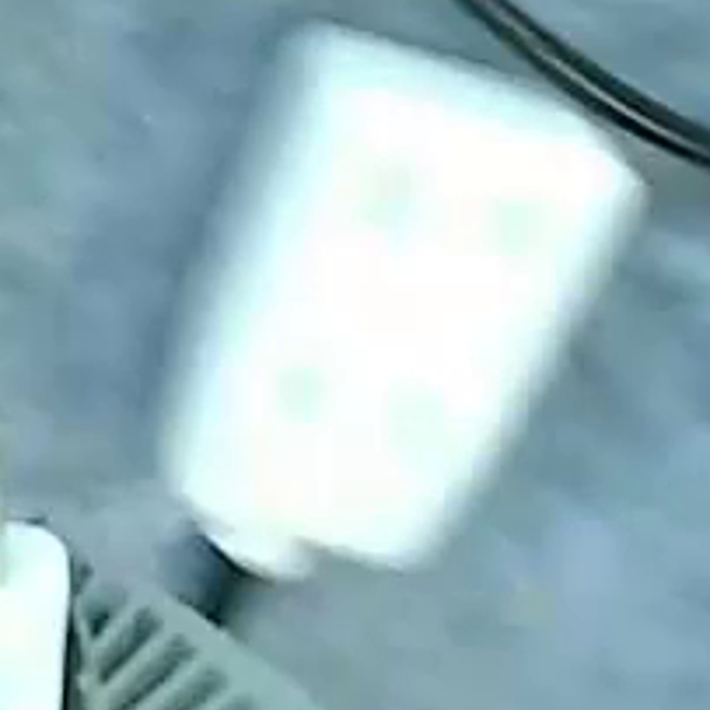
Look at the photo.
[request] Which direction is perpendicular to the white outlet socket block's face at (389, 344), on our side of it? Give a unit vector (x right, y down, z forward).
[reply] (0.17, 0.47, -0.86)
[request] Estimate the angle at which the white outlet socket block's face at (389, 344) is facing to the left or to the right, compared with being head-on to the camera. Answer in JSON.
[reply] {"direction": "right", "degrees": 12}
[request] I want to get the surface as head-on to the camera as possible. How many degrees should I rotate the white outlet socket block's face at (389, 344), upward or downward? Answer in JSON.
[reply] {"turn": "up", "degrees": 28}
